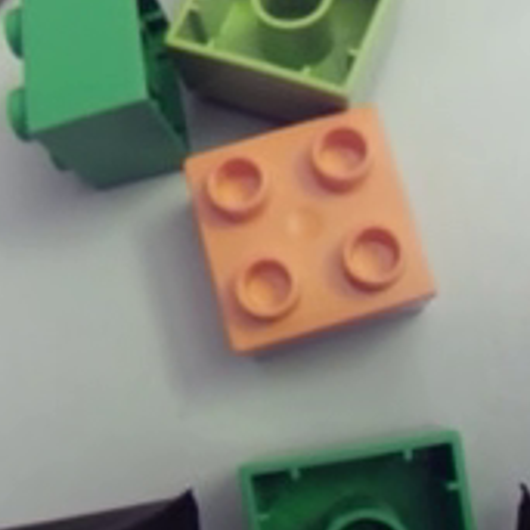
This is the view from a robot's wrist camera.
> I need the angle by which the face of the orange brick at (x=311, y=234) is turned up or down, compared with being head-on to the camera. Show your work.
Normal (right, down, forward): x=-0.11, y=-0.18, z=-0.98
Result: 13 degrees up.
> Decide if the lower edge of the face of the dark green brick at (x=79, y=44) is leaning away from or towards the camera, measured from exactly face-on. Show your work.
Normal (right, down, forward): x=-0.11, y=-0.17, z=-0.98
Result: Towards.
